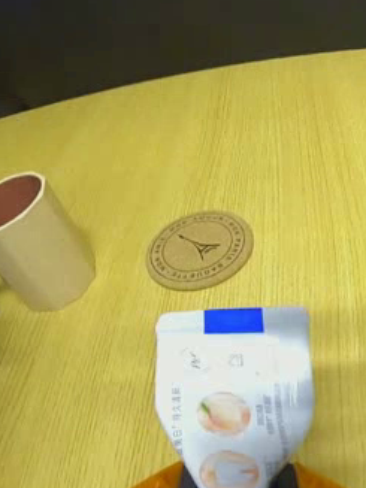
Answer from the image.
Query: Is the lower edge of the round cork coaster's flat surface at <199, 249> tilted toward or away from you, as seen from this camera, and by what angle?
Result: 44 degrees toward me
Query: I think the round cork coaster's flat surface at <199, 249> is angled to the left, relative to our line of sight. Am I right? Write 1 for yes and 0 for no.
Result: 1
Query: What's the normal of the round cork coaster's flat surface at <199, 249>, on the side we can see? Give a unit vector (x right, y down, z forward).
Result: x=-0.29, y=-0.68, z=-0.67
